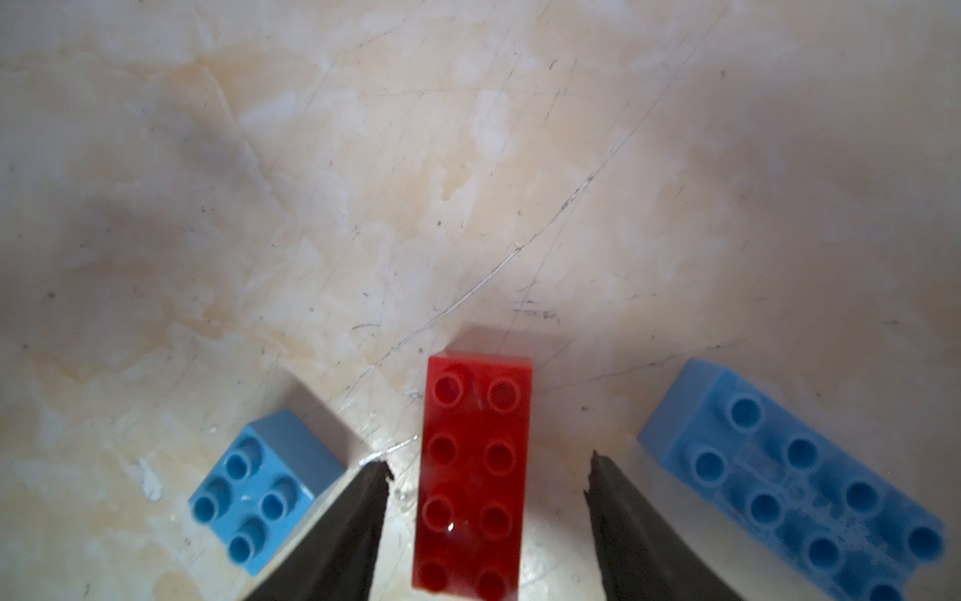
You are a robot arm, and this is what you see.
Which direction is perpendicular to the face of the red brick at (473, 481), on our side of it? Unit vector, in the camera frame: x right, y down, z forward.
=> x=-0.10, y=-0.06, z=-0.99
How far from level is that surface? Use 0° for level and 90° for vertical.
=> 1°
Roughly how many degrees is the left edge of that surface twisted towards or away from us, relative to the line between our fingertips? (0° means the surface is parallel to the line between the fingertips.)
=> 5° away
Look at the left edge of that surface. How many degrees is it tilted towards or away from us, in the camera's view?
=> 7° away
